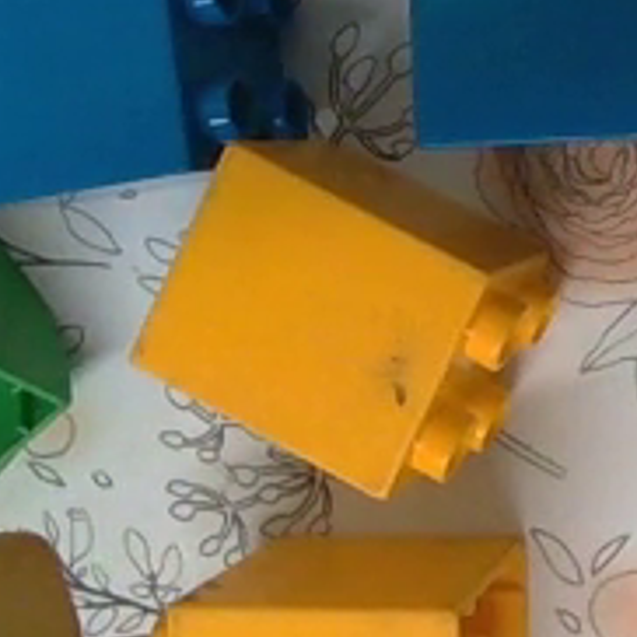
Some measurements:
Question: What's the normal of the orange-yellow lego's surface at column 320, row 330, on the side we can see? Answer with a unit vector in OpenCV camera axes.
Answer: [-0.39, 0.13, -0.91]

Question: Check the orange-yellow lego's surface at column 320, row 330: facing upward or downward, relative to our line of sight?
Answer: down

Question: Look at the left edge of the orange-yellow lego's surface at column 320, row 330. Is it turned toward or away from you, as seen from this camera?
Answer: away

